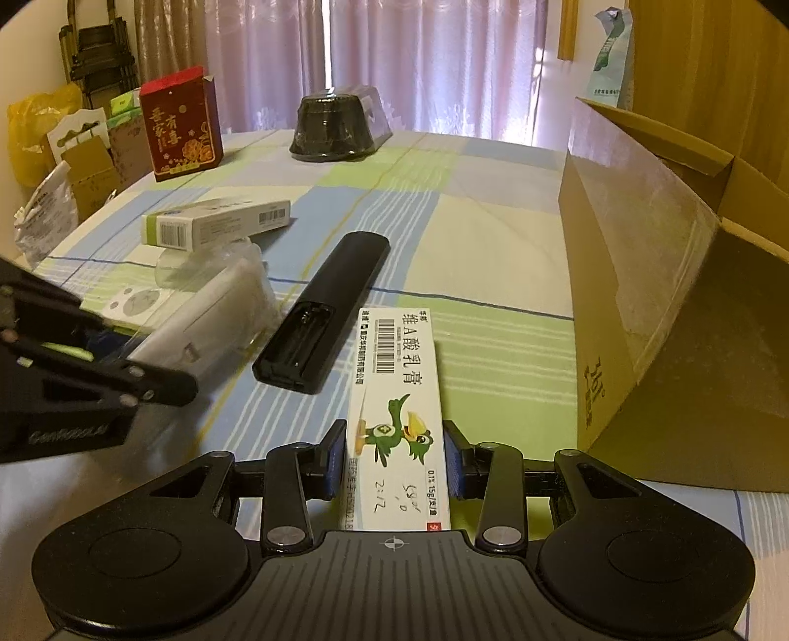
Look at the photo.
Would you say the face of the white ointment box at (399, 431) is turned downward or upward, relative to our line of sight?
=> Up.
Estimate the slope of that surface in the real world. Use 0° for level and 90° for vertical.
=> 3°.
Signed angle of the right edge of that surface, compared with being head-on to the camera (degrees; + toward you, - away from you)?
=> 1
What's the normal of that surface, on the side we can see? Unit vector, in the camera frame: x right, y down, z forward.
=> (-0.02, -0.76, -0.65)
